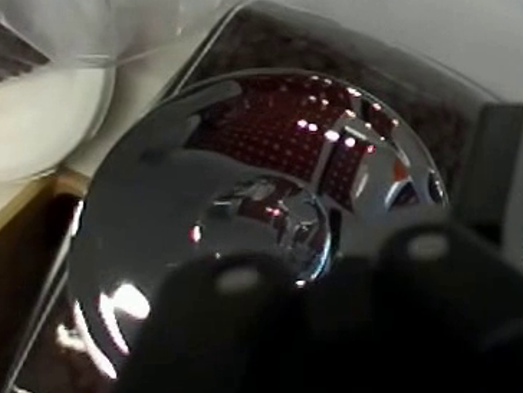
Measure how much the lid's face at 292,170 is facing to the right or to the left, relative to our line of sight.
4 deg right
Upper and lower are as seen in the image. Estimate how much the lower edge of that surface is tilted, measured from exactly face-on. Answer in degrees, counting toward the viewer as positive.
7
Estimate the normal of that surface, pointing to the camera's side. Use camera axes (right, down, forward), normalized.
(0.04, -0.10, -0.99)
